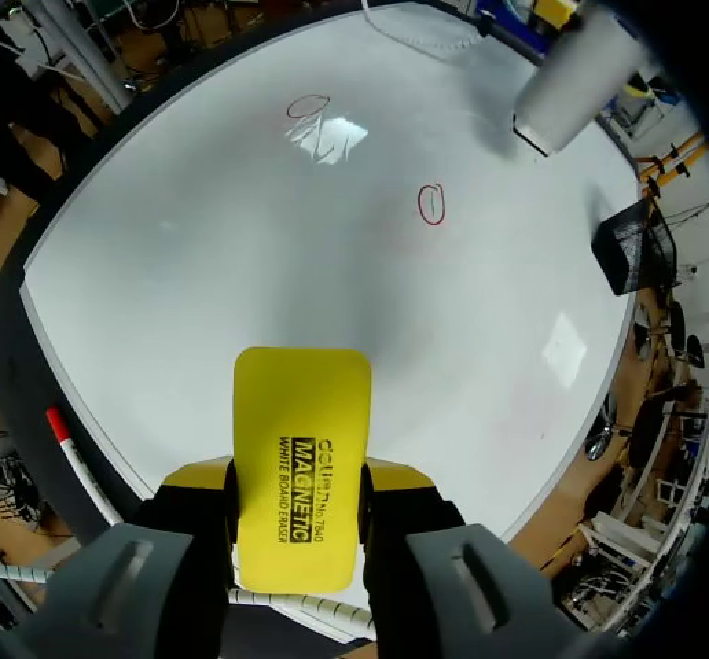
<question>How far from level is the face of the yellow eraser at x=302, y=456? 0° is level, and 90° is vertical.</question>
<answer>13 degrees.</answer>
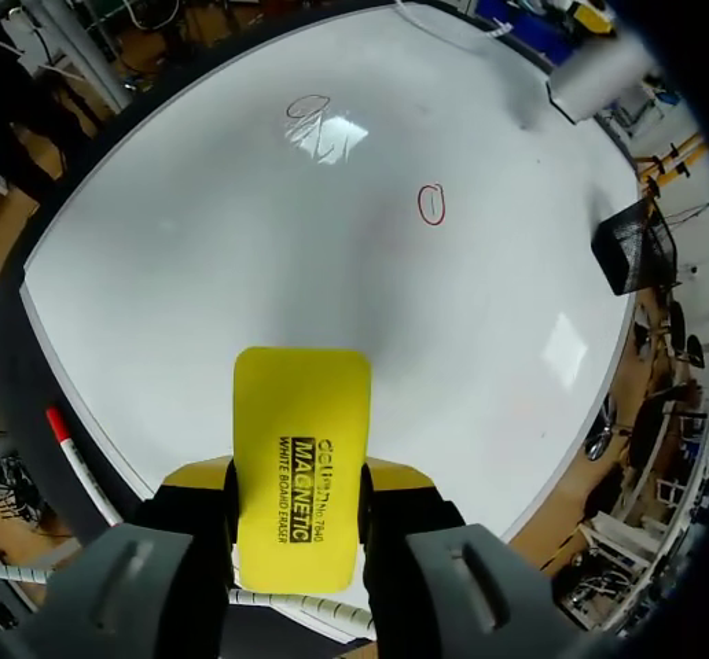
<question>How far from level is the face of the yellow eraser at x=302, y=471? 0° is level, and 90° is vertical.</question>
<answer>7 degrees.</answer>
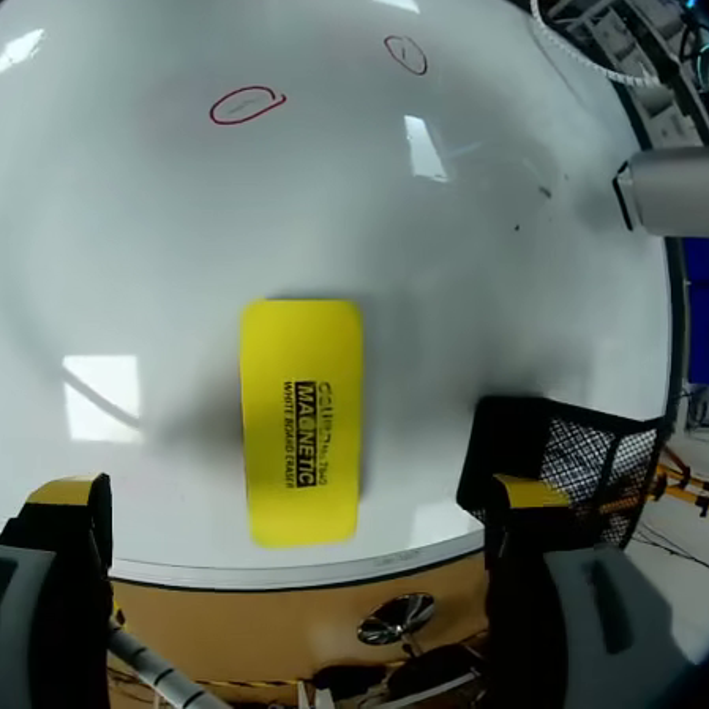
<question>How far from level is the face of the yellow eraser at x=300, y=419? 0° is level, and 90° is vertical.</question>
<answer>2 degrees.</answer>
